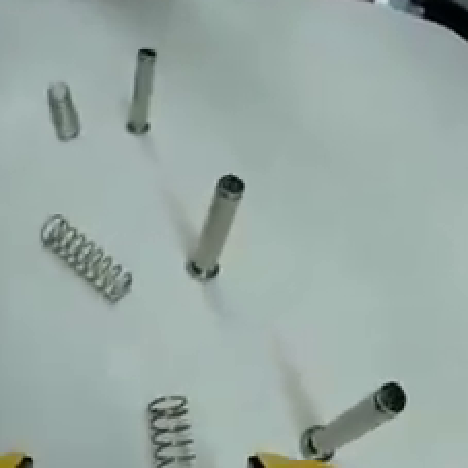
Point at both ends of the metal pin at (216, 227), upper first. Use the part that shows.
(233, 176) and (198, 279)
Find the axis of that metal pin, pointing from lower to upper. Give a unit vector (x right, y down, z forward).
[0.26, -0.66, -0.70]
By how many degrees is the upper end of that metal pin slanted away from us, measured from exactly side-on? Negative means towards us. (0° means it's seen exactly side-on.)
-46
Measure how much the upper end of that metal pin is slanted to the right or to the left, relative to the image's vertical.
19° right
